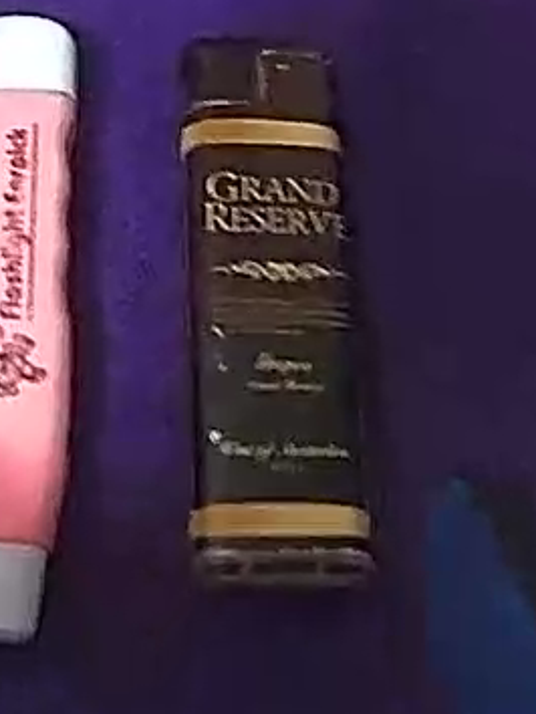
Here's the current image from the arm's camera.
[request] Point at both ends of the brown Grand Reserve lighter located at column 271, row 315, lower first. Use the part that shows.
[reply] column 278, row 591 and column 259, row 38
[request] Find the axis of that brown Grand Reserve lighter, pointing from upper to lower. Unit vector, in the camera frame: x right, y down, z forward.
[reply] (0.03, 0.93, -0.36)
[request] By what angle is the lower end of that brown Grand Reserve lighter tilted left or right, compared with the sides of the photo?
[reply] Right by 2°
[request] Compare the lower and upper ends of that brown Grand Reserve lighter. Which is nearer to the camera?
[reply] Lower
